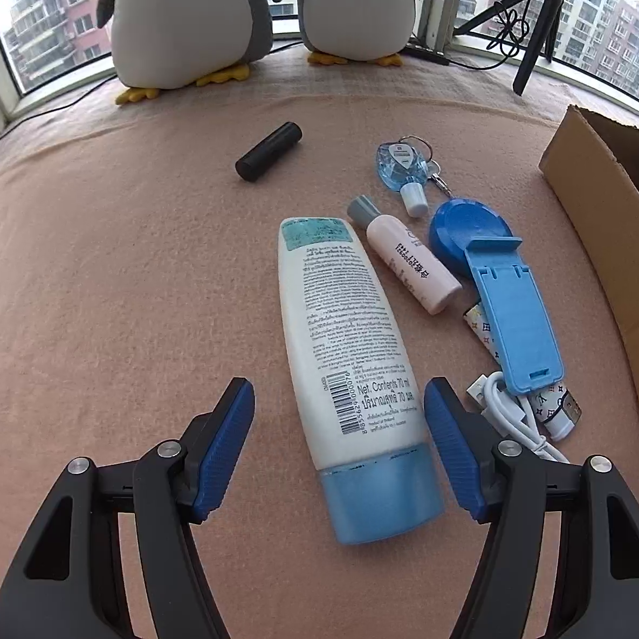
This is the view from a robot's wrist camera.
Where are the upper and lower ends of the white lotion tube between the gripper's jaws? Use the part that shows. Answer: column 308, row 213 and column 394, row 536
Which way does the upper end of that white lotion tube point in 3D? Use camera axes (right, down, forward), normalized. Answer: [-0.21, -0.88, 0.42]
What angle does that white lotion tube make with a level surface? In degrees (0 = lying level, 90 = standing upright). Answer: 2 degrees
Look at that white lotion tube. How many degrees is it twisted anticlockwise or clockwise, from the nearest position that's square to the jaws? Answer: Anticlockwise by 19 degrees
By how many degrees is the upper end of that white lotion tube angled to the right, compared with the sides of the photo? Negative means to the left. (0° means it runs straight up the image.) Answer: -15
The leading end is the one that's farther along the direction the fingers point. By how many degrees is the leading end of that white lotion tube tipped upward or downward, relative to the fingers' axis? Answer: Upward by 46 degrees
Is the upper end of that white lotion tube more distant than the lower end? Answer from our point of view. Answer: Yes
